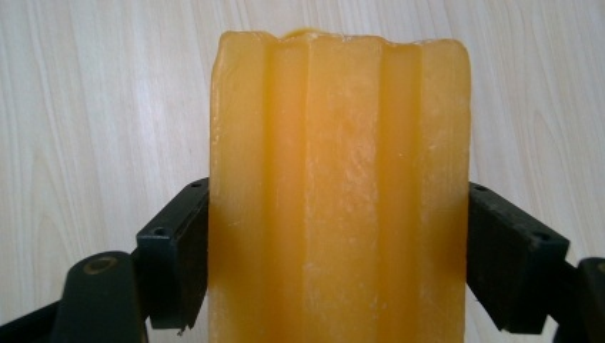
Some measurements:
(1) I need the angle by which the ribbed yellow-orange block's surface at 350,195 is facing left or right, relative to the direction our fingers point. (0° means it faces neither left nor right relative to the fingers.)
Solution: left by 1°
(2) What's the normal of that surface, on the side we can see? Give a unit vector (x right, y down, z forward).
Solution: x=-0.01, y=0.00, z=-1.00
